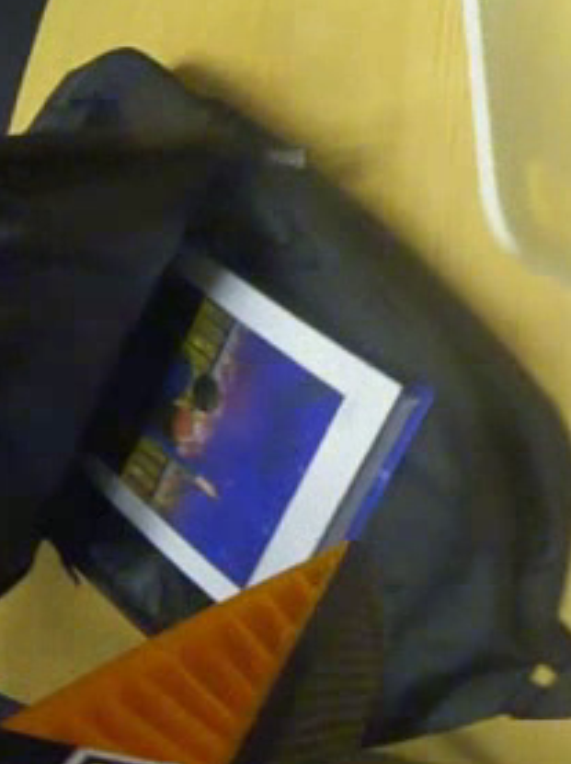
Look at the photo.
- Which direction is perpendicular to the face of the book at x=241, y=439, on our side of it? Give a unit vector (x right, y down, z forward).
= x=-0.64, y=-0.07, z=-0.77
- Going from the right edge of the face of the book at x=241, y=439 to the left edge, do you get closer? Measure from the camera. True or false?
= False.
